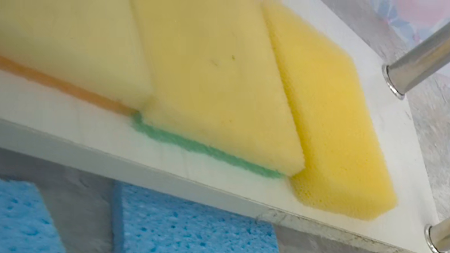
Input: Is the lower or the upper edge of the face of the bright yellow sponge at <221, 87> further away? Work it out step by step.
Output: Normal (right, down, forward): x=0.55, y=-0.52, z=-0.65
Result: Upper
